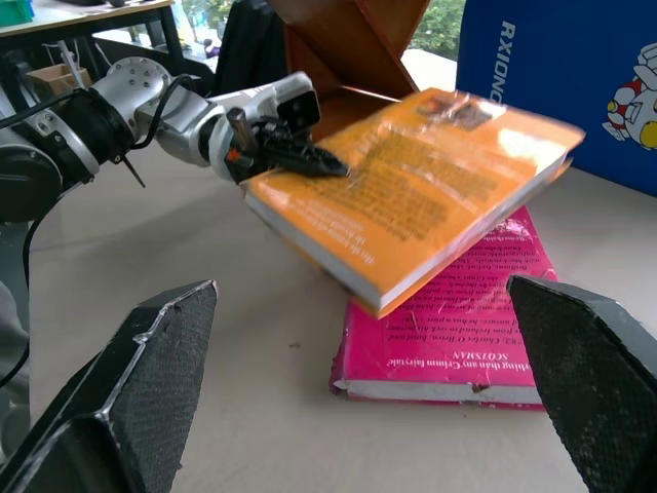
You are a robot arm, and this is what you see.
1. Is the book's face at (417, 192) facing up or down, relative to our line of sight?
up
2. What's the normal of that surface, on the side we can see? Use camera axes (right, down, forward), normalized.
[-0.10, -0.70, -0.70]
